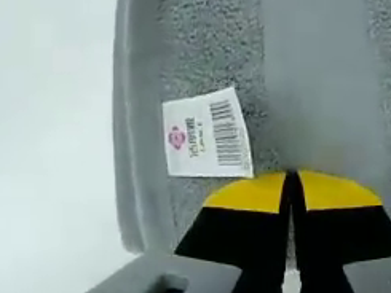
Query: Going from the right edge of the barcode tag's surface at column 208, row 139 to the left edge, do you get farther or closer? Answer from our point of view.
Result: Farther
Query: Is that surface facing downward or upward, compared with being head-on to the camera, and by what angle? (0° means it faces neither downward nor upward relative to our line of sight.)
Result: Downward by 5 degrees
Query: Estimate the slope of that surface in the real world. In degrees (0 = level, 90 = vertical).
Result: 6 degrees
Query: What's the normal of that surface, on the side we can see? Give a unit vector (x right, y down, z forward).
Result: [-0.48, 0.10, -0.87]
